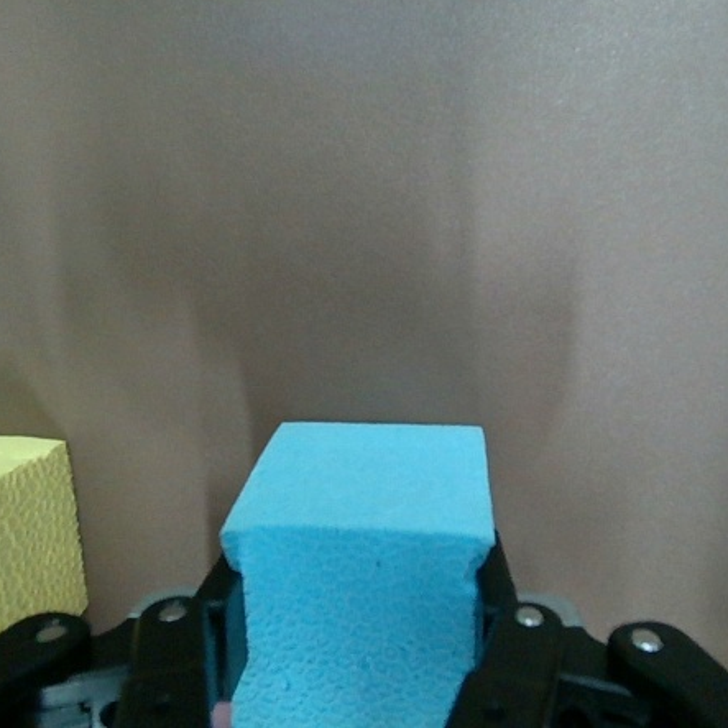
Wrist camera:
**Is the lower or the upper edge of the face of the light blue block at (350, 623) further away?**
lower

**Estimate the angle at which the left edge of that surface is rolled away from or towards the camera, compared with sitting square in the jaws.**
0°

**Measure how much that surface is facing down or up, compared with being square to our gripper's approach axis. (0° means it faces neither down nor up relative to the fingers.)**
3° down

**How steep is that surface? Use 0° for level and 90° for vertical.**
6°

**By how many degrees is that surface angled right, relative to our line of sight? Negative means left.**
-6

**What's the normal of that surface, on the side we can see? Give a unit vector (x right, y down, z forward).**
x=-0.07, y=0.17, z=-0.98

